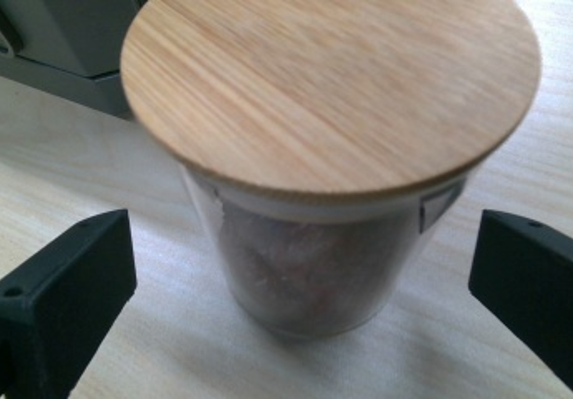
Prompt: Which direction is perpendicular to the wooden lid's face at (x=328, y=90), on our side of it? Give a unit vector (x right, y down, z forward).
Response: (-0.01, -0.52, -0.85)

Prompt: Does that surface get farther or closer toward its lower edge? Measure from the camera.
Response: Closer.

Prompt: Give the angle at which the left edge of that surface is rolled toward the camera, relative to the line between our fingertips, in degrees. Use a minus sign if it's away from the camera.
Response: -3

